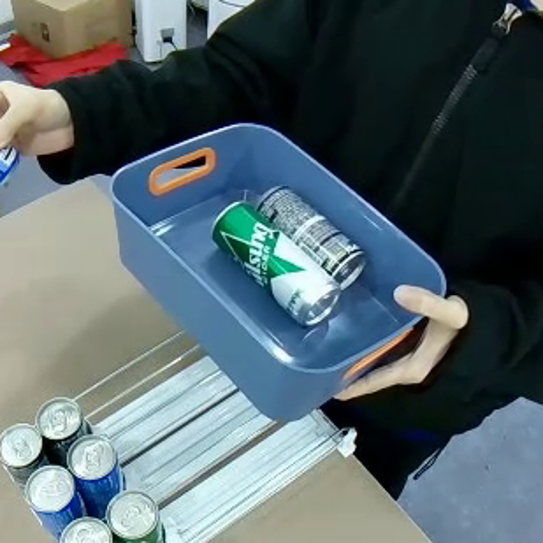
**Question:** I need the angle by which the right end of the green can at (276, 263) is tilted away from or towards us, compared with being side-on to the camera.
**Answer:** 25° towards us

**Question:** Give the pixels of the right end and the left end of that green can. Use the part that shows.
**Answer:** (330, 314) and (220, 214)

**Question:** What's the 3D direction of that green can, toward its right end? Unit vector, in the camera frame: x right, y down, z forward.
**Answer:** (0.67, 0.62, -0.41)

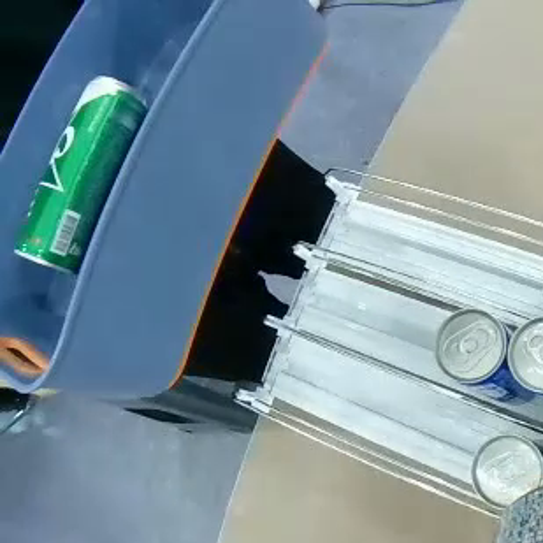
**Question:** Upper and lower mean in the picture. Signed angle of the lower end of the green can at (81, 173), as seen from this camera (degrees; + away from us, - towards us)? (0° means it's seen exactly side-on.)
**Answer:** -7

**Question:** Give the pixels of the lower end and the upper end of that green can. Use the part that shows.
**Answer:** (45, 265) and (124, 83)

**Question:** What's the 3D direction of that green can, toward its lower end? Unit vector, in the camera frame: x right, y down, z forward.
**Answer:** (-0.35, 0.93, -0.08)

